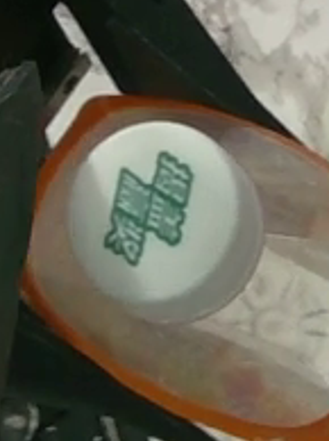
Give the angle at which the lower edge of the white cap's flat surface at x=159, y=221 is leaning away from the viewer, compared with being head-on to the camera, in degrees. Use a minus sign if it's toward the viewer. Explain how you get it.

Normal (right, down, forward): (-0.29, -0.02, -0.96)
Result: -1

